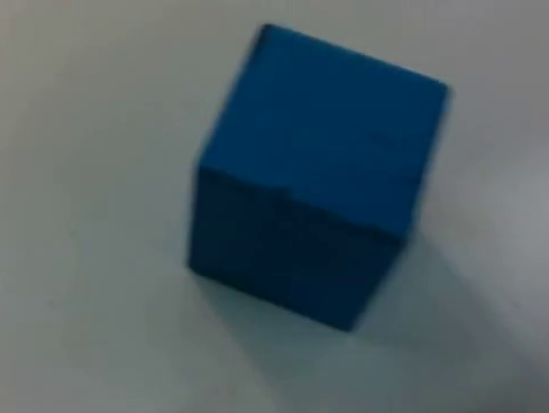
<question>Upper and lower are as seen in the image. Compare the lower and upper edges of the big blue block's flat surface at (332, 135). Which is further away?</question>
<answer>Upper.</answer>
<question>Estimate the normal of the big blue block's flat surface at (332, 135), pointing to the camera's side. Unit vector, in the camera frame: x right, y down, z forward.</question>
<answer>x=0.19, y=-0.57, z=-0.80</answer>
